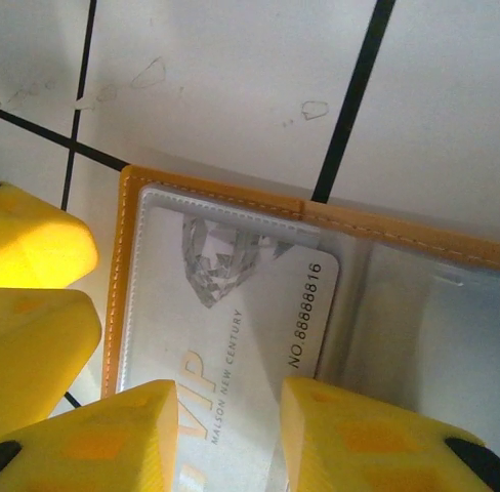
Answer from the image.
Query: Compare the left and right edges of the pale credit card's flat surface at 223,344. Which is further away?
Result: The left edge
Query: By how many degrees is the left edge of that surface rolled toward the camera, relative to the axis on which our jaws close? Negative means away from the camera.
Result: -35
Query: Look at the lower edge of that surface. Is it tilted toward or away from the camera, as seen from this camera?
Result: Away from the camera
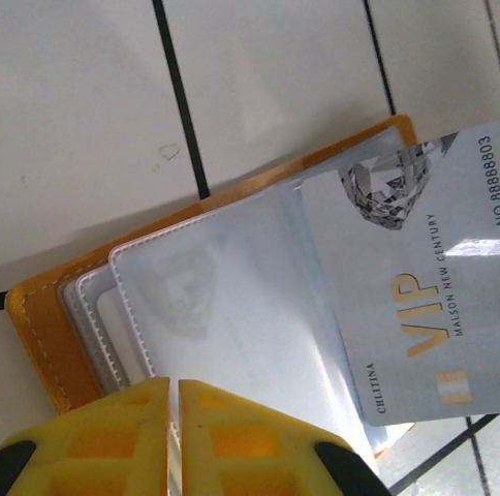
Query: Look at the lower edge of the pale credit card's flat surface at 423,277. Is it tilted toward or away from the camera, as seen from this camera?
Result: Away from the camera
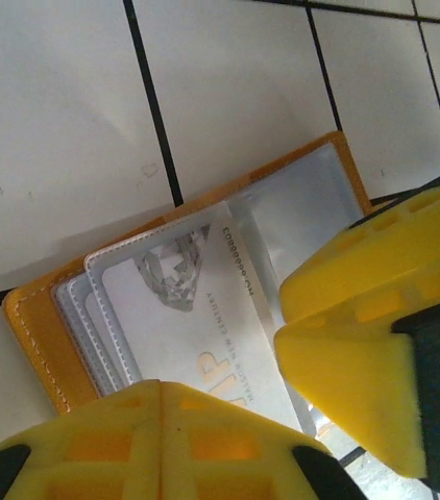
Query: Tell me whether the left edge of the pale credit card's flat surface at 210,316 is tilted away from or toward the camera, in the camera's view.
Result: Toward the camera
